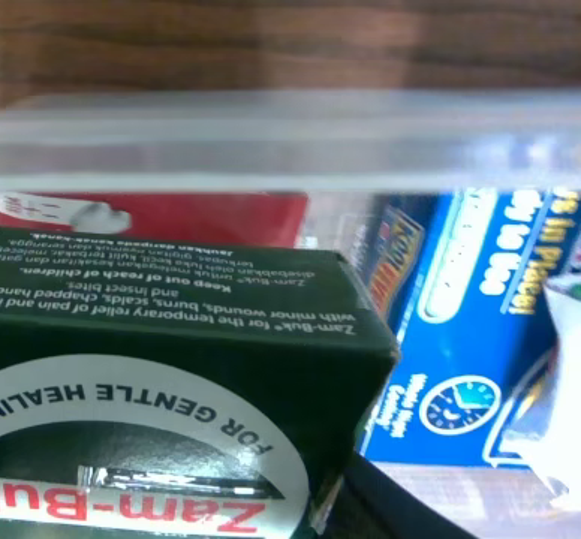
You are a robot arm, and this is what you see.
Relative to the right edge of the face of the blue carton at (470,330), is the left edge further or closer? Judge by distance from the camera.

closer

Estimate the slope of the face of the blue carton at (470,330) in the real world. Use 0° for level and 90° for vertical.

1°

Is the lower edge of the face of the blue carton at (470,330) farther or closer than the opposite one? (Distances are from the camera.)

farther

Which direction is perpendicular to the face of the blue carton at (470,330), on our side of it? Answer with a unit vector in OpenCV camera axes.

x=0.24, y=0.43, z=-0.87

